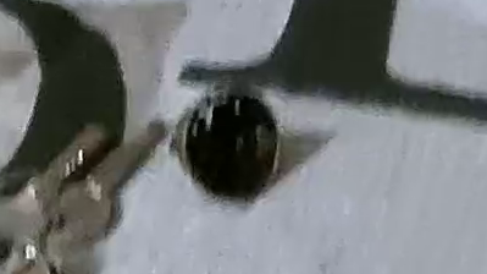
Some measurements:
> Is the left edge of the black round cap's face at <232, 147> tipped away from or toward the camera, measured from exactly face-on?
toward
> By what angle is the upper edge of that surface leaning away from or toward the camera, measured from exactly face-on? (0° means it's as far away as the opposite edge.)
toward by 4°
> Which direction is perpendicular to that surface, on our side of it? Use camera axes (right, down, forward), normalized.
x=0.43, y=0.06, z=-0.90
